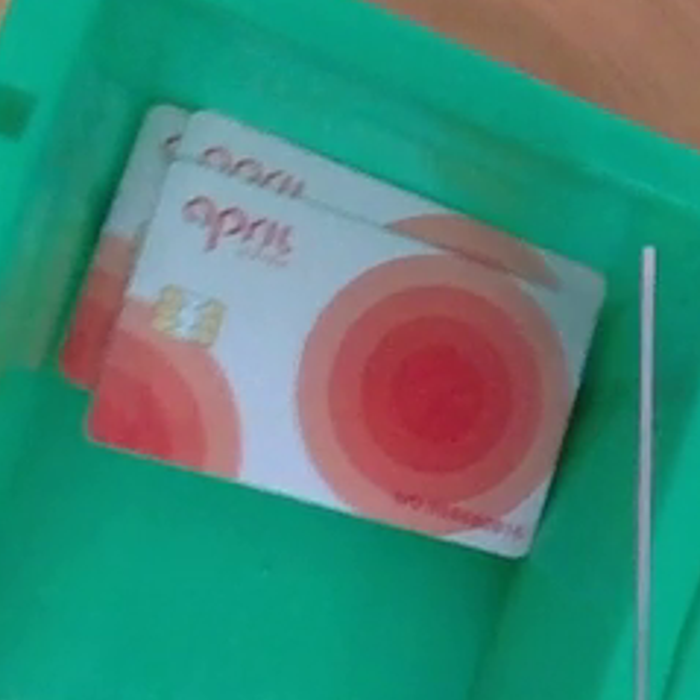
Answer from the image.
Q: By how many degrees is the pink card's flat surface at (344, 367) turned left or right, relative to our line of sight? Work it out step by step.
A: Normal (right, down, forward): x=0.09, y=-0.08, z=-0.99
Result: 5° right.
